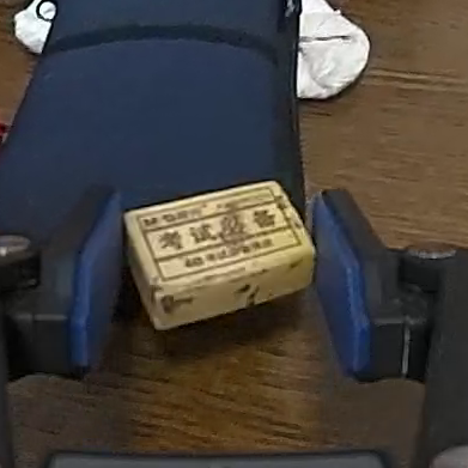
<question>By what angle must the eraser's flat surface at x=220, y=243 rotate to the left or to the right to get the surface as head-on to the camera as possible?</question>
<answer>turn it 3° left</answer>
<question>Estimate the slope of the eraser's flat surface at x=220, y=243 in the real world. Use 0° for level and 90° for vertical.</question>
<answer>8°</answer>
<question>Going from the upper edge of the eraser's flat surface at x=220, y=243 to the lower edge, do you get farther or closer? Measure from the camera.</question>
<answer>closer</answer>
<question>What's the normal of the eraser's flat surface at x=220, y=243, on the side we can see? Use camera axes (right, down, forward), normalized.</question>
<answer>[0.05, -0.64, -0.76]</answer>
